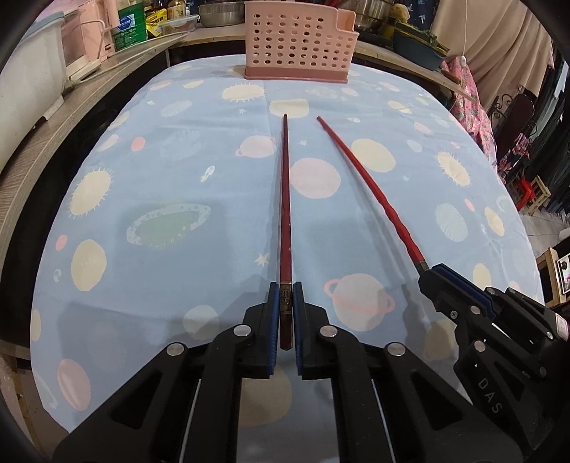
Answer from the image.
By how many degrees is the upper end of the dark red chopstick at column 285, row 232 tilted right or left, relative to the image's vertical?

0°

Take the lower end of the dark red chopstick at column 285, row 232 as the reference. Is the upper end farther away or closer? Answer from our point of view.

farther away

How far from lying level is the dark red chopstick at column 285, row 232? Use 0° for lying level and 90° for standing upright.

4°

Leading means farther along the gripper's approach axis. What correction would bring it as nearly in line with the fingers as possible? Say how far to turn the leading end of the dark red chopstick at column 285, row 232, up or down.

turn it down by 41°

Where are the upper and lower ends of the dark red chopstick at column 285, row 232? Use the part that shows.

column 285, row 114 and column 285, row 349

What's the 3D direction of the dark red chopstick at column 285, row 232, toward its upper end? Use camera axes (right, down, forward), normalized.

[0.00, -0.84, 0.55]

